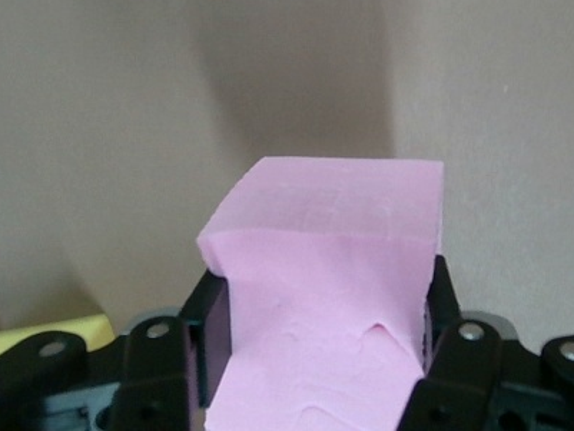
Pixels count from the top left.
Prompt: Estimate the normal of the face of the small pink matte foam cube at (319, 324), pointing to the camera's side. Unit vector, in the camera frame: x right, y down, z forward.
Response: x=-0.22, y=0.37, z=-0.90

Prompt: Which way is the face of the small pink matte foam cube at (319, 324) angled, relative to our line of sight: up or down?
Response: down

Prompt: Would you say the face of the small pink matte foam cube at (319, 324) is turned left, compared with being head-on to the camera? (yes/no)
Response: yes

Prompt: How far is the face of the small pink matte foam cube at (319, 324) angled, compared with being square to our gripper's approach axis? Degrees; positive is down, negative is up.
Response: 4

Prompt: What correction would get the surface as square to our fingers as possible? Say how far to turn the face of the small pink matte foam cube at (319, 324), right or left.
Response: turn it 5° right

